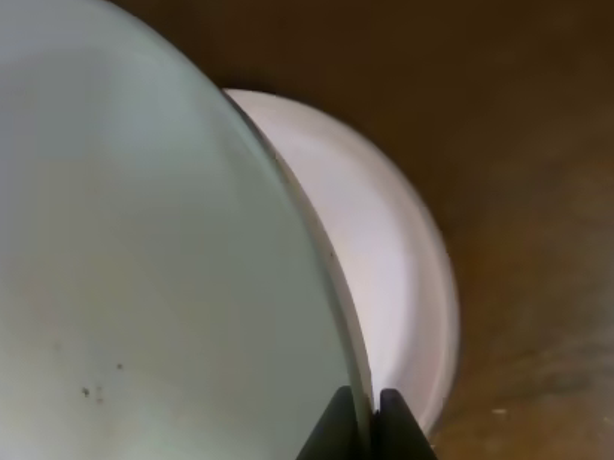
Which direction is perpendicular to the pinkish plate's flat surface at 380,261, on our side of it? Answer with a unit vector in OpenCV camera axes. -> [-0.25, 0.11, -0.96]
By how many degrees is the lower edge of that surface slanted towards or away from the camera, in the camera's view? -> 10 deg away
